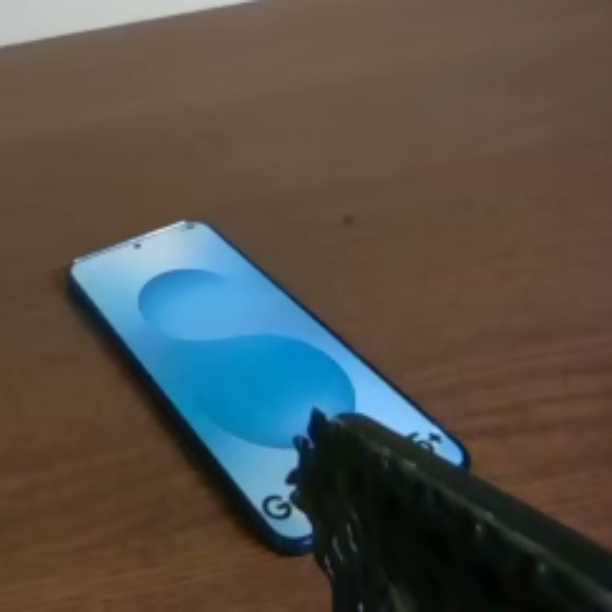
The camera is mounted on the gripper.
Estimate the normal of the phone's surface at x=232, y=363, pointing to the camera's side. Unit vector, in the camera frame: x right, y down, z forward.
(0.09, -0.75, -0.66)
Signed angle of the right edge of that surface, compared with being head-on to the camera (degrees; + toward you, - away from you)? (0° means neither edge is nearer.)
-4
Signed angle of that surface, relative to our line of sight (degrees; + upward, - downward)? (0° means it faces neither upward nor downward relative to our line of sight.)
44
